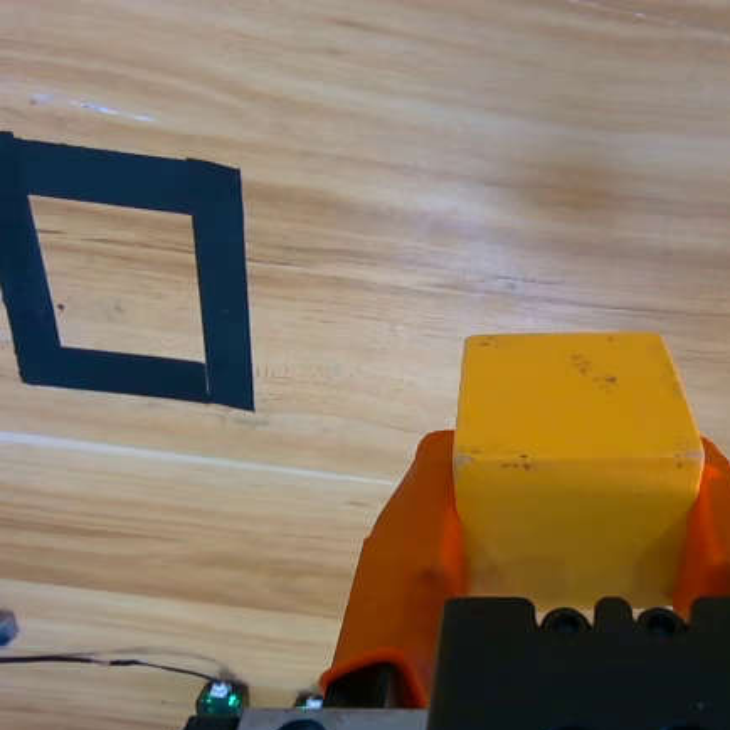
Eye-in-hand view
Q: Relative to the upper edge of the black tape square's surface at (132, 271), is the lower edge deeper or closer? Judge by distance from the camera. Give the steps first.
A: Normal (right, down, forward): x=-0.25, y=0.39, z=-0.88
Result: deeper
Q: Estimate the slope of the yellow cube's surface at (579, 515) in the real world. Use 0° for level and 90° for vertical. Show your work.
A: Normal (right, down, forward): x=-0.19, y=0.47, z=-0.86
Up: x=-0.25, y=0.39, z=-0.88
Result: 6°
